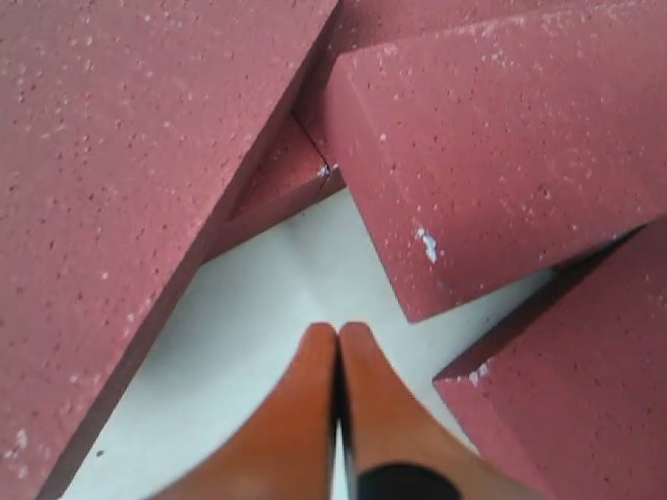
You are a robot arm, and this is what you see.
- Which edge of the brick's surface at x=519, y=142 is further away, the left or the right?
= the right edge
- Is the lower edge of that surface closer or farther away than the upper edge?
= closer
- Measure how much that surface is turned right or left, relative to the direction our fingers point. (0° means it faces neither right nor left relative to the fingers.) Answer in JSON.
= {"direction": "right", "degrees": 18}
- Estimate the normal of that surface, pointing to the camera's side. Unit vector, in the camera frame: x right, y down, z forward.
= x=0.25, y=-0.27, z=-0.93
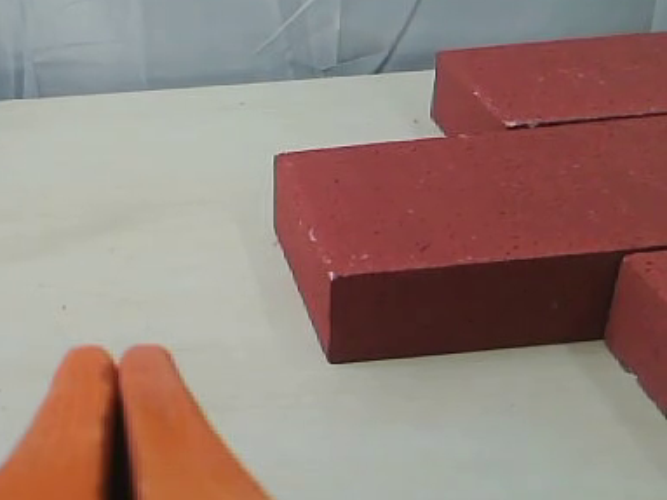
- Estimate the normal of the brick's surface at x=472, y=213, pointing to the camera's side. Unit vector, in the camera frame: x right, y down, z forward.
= x=0.05, y=-0.83, z=-0.56
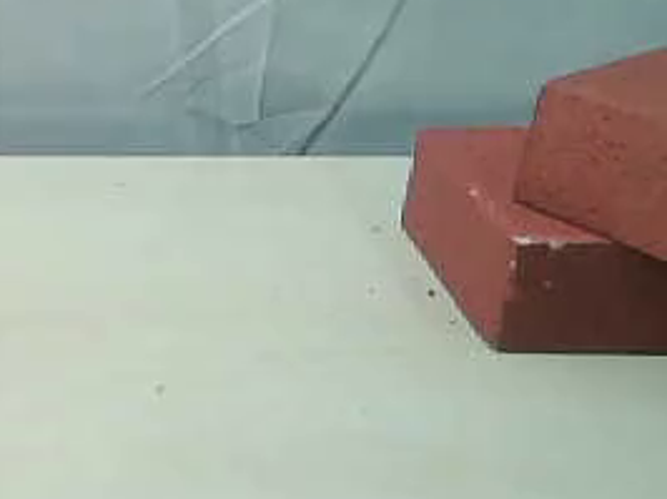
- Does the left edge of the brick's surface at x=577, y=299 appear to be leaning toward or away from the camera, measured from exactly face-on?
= toward
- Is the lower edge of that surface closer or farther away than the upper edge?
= farther away
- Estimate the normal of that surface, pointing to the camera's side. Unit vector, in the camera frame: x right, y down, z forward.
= x=0.26, y=0.49, z=-0.83
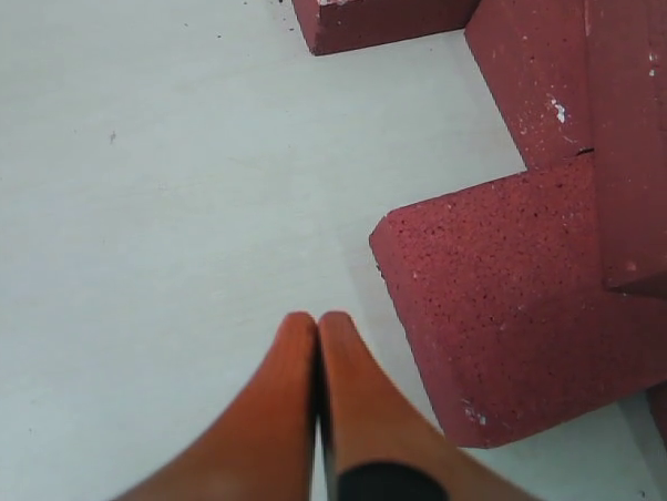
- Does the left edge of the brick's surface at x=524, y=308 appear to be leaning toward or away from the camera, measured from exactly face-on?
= toward
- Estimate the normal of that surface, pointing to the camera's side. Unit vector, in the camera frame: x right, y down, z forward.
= x=0.13, y=-0.29, z=-0.95
